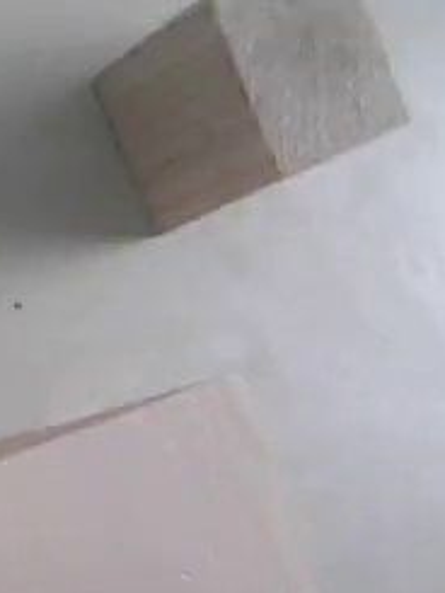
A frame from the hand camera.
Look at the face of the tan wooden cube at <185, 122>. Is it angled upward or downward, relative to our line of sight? Down.
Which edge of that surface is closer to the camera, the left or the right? Right.
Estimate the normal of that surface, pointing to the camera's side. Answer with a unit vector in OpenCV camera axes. (-0.69, 0.32, -0.65)
